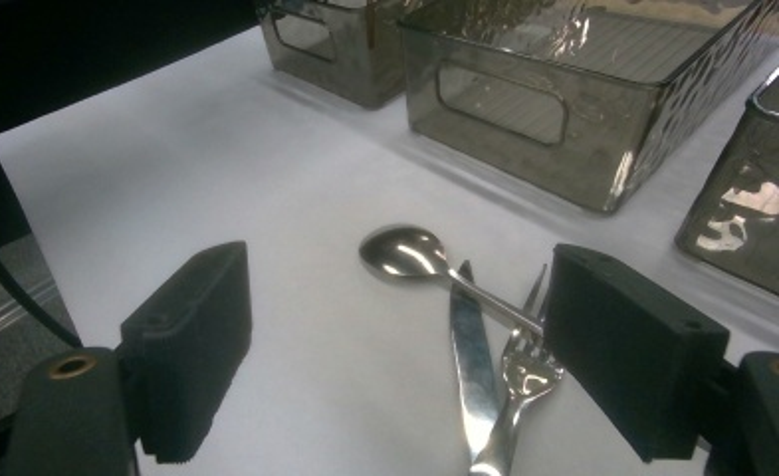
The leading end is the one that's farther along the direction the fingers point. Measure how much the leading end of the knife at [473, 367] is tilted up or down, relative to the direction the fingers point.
27 degrees up
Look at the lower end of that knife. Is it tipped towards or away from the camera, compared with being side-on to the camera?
towards the camera
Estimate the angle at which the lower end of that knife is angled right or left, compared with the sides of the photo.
7 degrees right
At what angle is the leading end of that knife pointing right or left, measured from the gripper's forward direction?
4 degrees right
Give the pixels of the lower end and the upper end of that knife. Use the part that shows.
[484, 458] and [462, 285]
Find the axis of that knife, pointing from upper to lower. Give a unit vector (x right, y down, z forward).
[-0.02, 0.71, -0.70]
